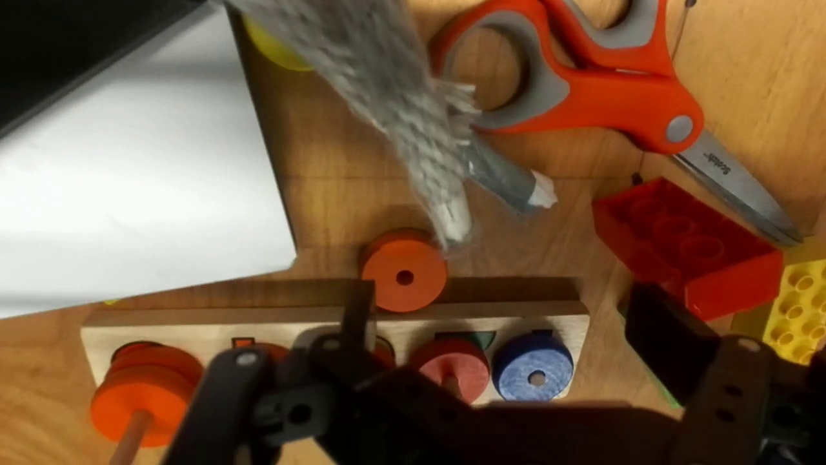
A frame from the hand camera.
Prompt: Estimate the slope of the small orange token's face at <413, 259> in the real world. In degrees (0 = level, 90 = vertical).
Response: 1 degree.

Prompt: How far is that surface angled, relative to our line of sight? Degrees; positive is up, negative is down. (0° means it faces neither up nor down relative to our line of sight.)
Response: -30

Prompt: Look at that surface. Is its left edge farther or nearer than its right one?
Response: Nearer.

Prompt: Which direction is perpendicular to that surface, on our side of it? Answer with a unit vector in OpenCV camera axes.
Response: [0.12, 0.45, -0.89]

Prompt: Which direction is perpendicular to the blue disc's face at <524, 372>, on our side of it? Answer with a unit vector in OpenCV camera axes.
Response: [0.14, 0.39, -0.91]

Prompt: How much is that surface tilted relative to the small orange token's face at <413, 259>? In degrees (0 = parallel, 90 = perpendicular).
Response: 3 degrees.

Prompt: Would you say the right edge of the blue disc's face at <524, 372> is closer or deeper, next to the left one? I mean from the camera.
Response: Deeper.

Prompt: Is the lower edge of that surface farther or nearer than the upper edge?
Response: Farther.

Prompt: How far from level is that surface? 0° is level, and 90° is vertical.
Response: 4 degrees.

